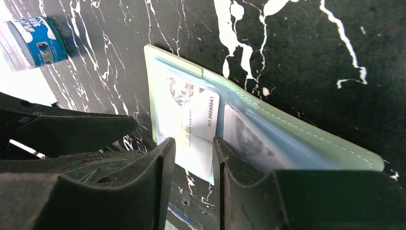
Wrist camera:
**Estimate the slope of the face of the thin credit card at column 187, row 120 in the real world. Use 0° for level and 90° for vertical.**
2 degrees.

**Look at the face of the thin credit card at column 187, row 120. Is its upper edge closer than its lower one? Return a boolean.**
True

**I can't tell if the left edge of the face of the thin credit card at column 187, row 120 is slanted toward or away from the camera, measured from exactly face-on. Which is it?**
Away.

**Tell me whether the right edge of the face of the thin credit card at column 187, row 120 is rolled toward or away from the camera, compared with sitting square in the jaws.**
Toward.

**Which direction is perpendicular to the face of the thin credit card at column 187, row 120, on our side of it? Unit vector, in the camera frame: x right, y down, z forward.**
[-0.64, 0.43, -0.64]

